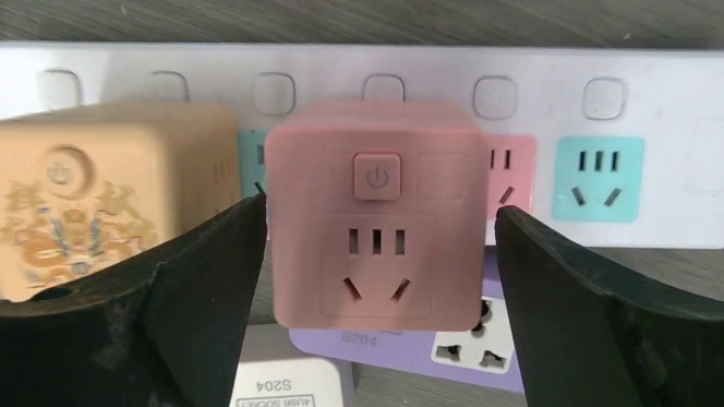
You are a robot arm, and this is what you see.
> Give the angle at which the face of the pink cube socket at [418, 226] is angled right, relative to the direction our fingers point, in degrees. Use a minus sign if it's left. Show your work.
Normal (right, down, forward): [-0.06, 0.31, -0.95]
Fingers: [0.04, -0.83, 0.56]
Result: -1
